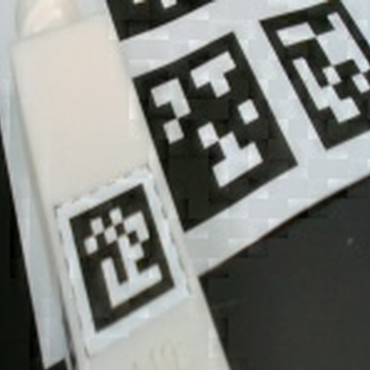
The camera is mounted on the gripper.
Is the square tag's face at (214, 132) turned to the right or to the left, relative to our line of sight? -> right
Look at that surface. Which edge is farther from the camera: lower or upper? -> upper
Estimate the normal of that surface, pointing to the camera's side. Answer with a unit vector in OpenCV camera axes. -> [0.13, -0.67, -0.73]
